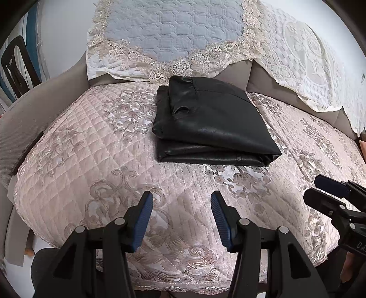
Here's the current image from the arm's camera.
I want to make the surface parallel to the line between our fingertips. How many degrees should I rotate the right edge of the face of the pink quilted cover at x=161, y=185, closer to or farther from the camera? turn it closer to the camera by 4 degrees
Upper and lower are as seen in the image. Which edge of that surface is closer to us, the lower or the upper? the lower edge
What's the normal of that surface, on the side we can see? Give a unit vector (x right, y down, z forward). x=0.10, y=-0.70, z=-0.70
